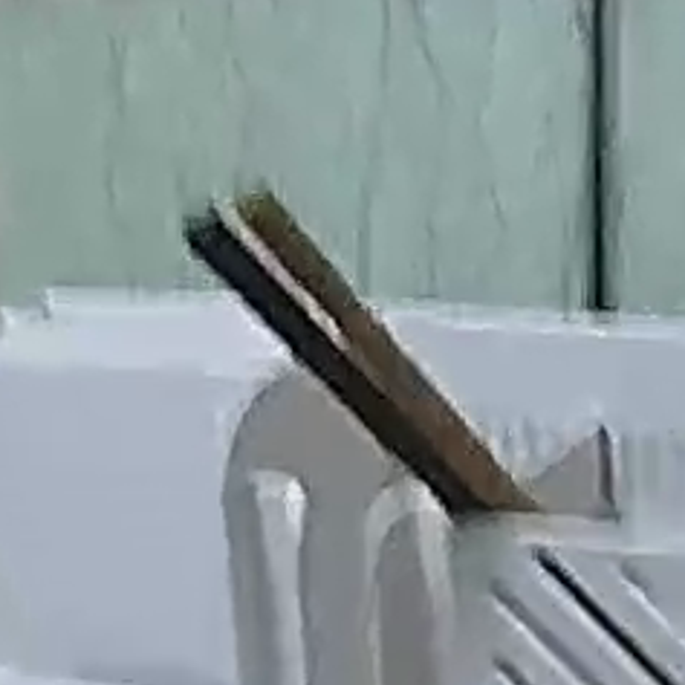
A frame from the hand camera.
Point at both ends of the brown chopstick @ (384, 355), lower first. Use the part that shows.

(522, 516) and (247, 194)

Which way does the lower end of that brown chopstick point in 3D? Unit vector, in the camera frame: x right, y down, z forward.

[0.61, 0.69, 0.39]

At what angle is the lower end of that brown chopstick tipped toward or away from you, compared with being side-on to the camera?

24 degrees away

